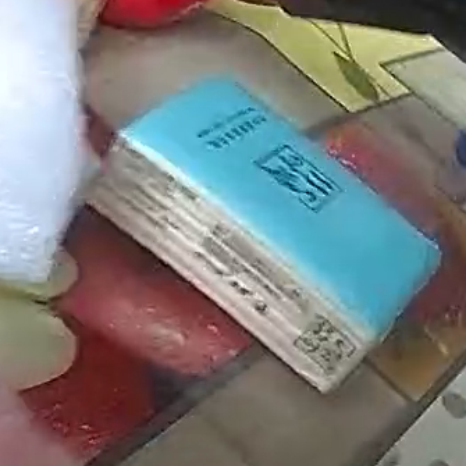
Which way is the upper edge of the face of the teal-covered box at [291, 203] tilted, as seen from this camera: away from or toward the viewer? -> Away
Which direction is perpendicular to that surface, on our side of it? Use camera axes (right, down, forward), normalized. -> x=0.40, y=-0.65, z=-0.65
